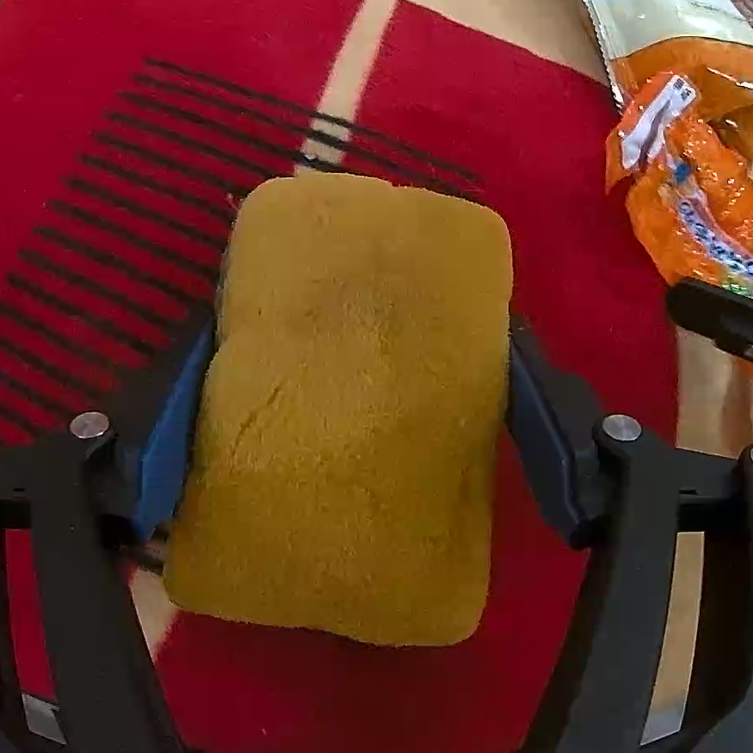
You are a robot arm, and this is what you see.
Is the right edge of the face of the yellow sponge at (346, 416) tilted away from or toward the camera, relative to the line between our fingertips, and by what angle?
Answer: Away from the camera by 5 degrees.
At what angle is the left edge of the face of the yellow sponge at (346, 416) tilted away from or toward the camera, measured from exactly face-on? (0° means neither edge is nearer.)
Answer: Toward the camera by 5 degrees.
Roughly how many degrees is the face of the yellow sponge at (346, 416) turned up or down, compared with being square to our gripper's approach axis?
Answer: Up by 43 degrees.
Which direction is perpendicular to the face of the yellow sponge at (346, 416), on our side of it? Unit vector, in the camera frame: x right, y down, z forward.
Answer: [0.14, -0.14, -0.98]
